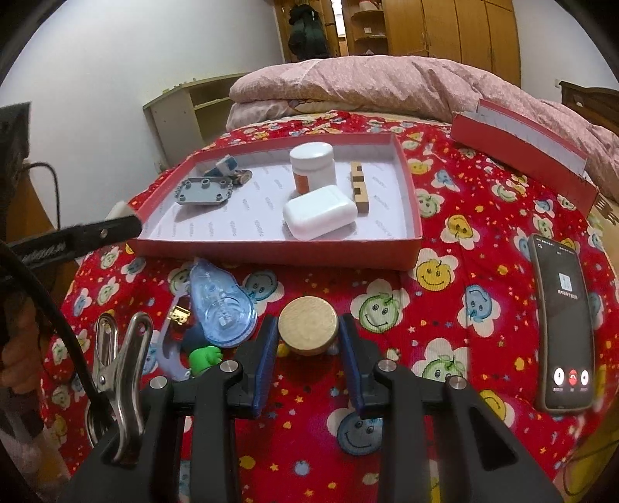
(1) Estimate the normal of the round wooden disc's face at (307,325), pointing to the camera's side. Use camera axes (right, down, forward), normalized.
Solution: [-0.12, -0.64, -0.76]
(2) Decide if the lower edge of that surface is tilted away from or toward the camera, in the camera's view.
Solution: Toward.
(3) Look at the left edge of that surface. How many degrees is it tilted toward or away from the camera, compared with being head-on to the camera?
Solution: 8° away.
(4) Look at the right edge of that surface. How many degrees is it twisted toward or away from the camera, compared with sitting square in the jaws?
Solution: 7° toward.
